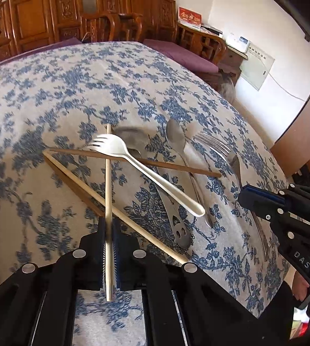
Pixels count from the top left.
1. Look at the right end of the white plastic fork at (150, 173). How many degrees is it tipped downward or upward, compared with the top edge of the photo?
38° down.
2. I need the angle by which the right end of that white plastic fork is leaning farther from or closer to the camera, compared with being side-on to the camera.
7° closer.
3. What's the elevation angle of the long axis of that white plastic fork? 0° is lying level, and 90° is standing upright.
1°.
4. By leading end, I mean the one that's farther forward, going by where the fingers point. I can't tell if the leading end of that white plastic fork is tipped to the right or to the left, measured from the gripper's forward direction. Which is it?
Left.
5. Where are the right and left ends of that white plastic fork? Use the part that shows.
(202, 217) and (96, 133)
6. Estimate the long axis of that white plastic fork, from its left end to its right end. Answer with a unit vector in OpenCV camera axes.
x=0.79, y=0.61, z=-0.09
